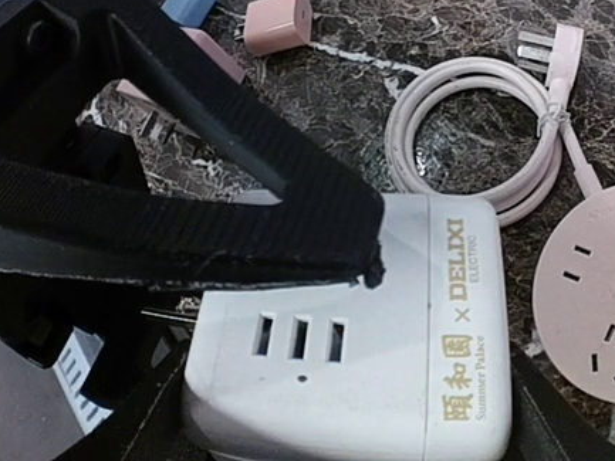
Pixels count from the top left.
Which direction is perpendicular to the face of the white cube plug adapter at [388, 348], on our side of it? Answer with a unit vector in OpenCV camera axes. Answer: [-0.15, -0.52, -0.84]
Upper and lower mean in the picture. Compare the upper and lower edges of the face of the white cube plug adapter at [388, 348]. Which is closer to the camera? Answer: Lower
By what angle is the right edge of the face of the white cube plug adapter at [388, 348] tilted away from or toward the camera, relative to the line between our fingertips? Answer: Toward by 5°
